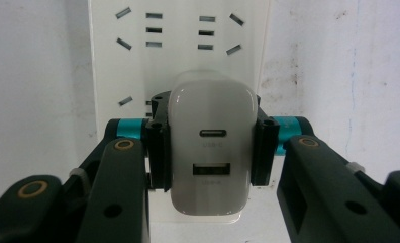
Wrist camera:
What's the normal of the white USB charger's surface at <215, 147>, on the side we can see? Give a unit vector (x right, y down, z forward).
(0.07, 0.24, -0.97)

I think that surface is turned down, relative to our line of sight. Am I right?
Yep

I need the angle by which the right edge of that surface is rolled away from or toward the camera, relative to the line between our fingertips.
0 deg

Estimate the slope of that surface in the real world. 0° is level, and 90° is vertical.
3 deg

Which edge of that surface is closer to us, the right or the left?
The left edge

